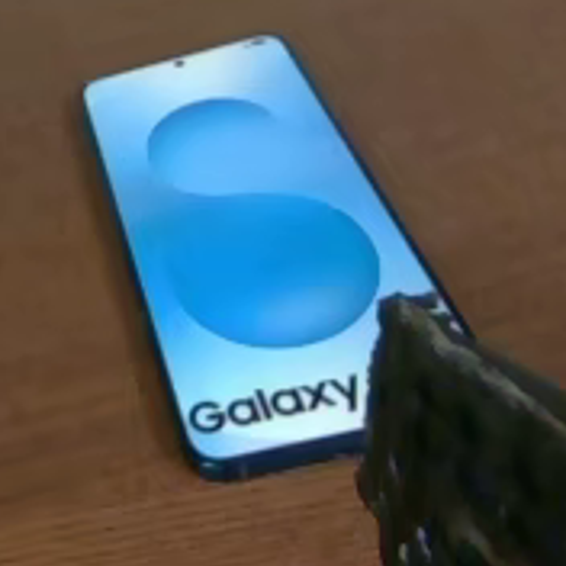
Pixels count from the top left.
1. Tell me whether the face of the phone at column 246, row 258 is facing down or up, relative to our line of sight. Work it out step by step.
Normal (right, down, forward): [-0.07, -0.66, -0.75]
Result: up
